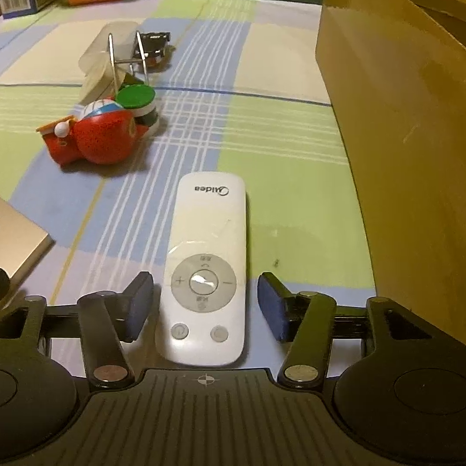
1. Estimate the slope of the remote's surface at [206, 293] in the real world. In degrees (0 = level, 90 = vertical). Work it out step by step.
Normal (right, down, forward): [0.01, -0.48, -0.87]
Up: [0.06, -0.52, -0.85]
Result: 4 deg.
